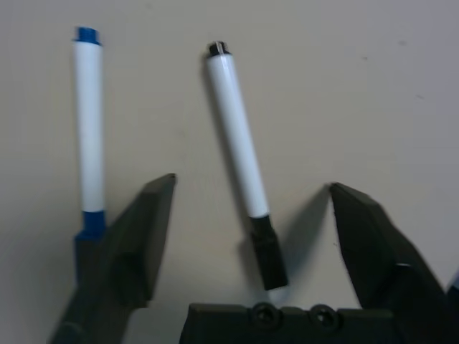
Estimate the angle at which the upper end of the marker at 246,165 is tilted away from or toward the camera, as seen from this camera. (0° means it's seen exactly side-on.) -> toward the camera by 11°
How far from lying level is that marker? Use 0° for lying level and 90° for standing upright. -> 2°
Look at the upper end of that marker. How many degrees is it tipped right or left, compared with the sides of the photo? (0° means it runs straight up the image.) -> left by 14°
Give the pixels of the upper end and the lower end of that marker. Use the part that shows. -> 215,42 and 277,288
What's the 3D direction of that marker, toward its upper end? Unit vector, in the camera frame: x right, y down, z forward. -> x=-0.25, y=-0.95, z=-0.17
